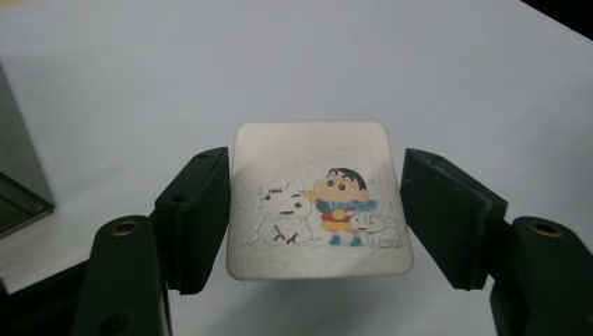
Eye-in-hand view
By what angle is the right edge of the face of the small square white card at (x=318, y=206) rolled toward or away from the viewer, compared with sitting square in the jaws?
away by 1 deg
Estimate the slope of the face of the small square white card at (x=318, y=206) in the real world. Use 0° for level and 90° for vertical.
5 deg
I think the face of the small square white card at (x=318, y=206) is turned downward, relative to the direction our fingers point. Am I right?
no
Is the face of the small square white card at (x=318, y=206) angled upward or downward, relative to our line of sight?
up
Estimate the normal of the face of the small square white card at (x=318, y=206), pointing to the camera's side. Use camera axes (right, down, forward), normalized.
[0.02, -0.44, -0.90]
